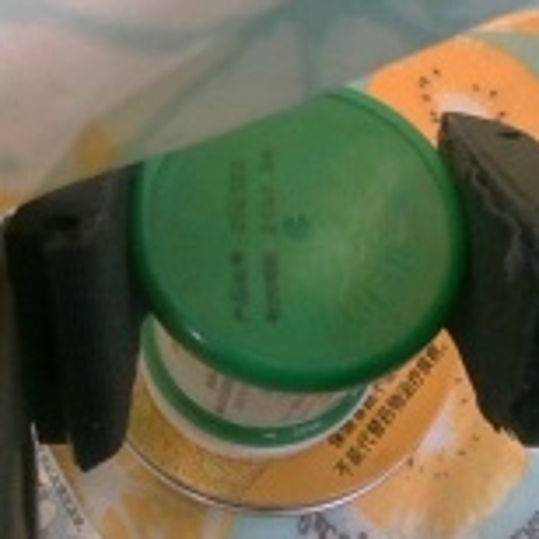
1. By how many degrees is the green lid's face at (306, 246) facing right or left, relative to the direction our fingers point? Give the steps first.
Normal (right, down, forward): x=0.09, y=-0.35, z=-0.93
Fingers: x=-0.04, y=-0.33, z=0.94
Result: Right by 4°.
